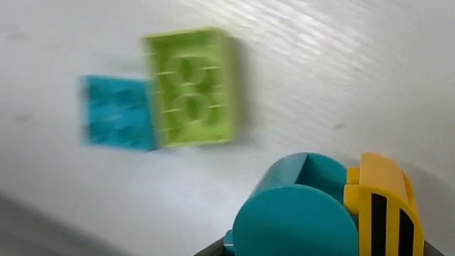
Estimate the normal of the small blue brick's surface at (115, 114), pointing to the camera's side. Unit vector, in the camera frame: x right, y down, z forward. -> (-0.34, 0.10, -0.93)
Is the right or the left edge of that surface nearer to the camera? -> The right edge.
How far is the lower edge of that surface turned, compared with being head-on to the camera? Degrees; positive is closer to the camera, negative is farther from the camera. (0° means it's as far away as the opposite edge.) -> -6
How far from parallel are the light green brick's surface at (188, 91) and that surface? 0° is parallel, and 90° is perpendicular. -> 5°.
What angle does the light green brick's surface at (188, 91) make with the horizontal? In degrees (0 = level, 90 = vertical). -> 5°.
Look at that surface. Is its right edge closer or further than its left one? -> Closer.
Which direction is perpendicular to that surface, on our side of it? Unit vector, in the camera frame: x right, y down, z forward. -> (-0.26, 0.06, -0.96)
